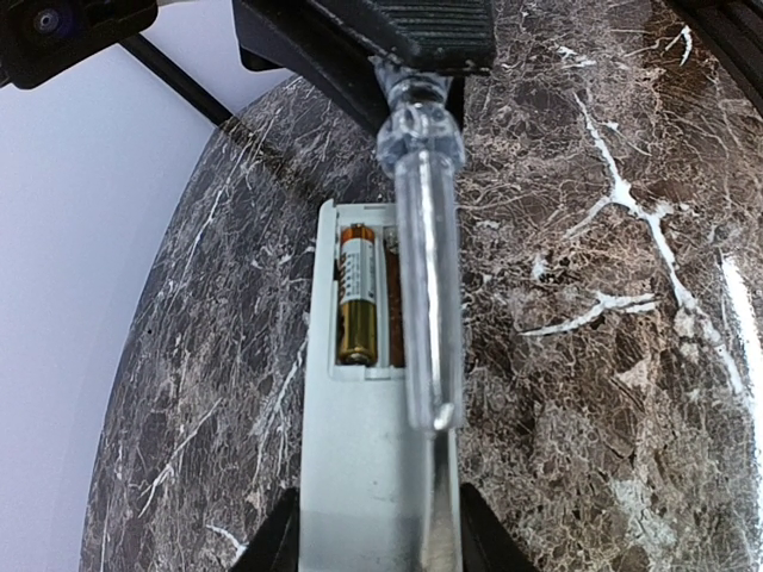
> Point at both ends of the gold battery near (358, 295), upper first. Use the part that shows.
(357, 225) and (360, 365)
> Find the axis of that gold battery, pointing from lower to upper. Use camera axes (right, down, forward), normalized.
x=-0.05, y=-0.83, z=0.56
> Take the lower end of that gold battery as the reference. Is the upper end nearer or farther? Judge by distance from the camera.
farther
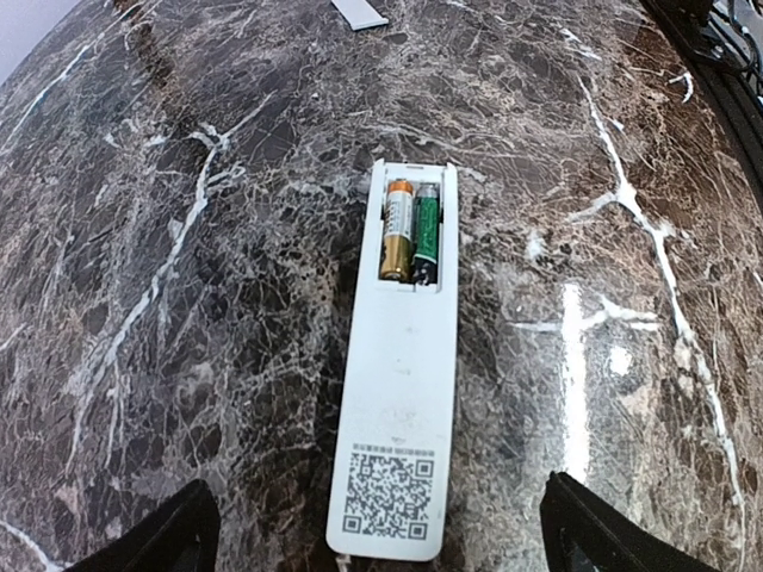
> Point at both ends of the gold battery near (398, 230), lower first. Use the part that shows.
(395, 281) and (400, 180)
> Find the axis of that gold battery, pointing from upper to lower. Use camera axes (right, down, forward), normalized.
x=-0.06, y=0.90, z=-0.43
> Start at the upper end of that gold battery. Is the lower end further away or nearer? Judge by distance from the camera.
nearer
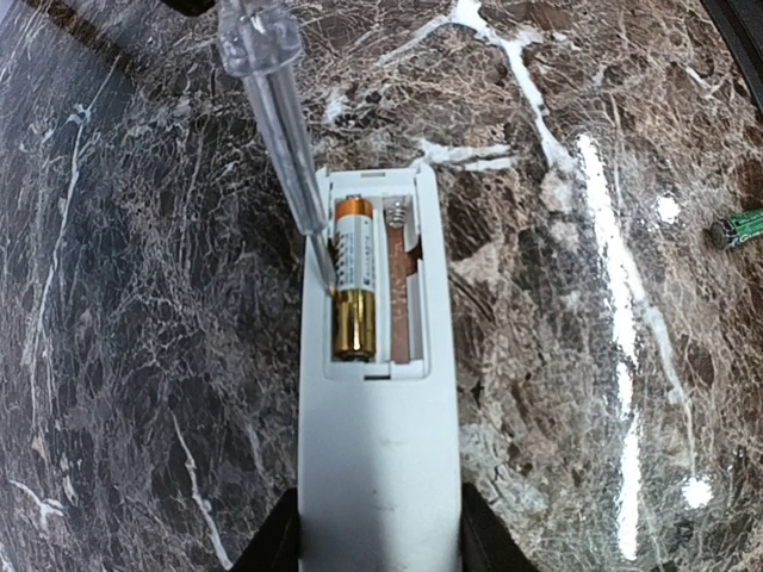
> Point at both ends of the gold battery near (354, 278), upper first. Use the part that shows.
(353, 197) and (355, 360)
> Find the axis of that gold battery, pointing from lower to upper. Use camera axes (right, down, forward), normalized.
x=-0.04, y=-0.93, z=0.38
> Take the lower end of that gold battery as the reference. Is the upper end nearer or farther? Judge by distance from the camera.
farther
